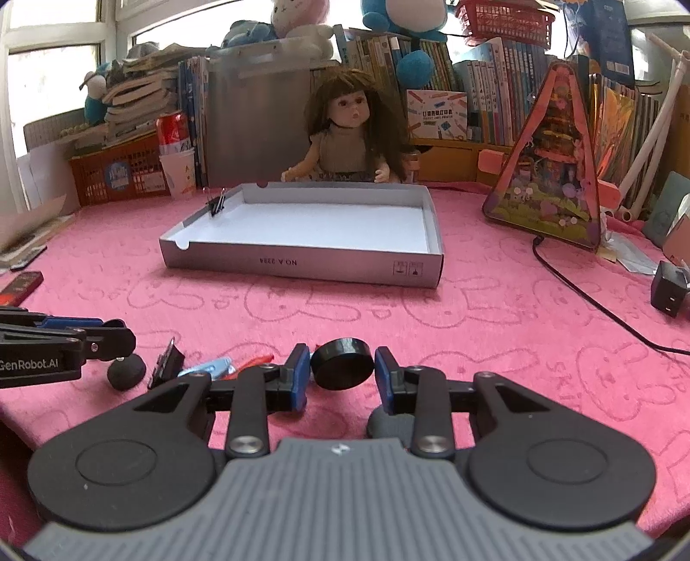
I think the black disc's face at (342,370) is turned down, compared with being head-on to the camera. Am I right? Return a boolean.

True

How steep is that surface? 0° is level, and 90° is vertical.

88°

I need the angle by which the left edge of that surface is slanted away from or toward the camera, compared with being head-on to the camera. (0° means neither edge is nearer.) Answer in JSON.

{"direction": "toward", "degrees": 10}

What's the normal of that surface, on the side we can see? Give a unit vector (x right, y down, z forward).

(0.11, 0.56, -0.82)

